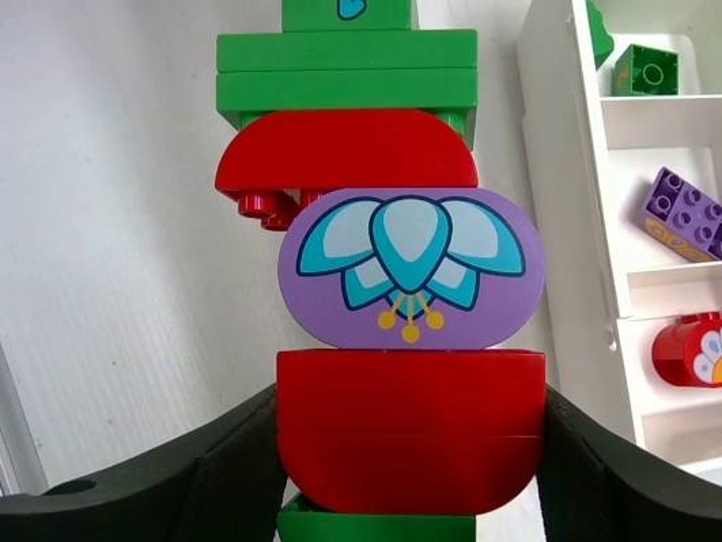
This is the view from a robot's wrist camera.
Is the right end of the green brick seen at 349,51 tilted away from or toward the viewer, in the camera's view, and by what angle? 9° toward
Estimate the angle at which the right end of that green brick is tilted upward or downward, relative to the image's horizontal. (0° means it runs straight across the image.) 2° up
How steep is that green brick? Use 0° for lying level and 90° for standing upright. 11°
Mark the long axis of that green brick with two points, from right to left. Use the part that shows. 476,47 and 215,56
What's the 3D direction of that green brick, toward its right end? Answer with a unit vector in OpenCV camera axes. [0.99, -0.03, -0.15]
